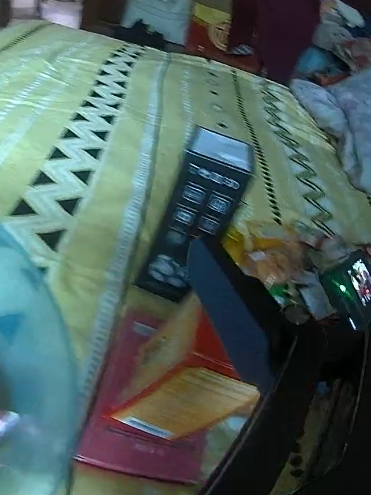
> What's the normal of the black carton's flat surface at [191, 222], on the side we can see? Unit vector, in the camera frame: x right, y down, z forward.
[-0.12, 0.56, -0.82]
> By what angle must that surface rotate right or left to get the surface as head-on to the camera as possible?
turn it right by 7°
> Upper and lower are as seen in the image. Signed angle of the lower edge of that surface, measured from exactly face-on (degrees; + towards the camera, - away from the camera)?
-30
